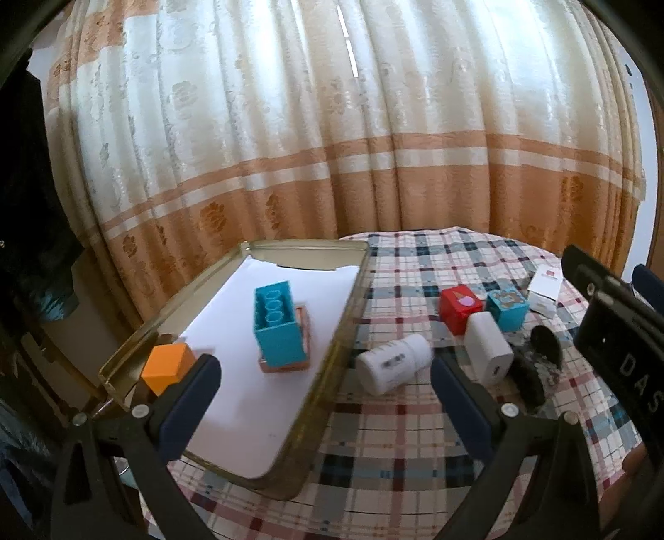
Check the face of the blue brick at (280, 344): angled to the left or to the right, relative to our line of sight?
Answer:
to the right
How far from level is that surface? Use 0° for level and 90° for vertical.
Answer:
88 degrees
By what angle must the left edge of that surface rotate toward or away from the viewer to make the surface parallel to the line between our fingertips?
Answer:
turn it away from the viewer by 16 degrees
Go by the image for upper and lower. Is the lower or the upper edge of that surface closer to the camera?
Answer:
the upper edge
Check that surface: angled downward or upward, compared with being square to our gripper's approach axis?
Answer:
downward
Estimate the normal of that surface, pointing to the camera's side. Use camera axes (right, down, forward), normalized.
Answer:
x=0.31, y=0.37, z=-0.87
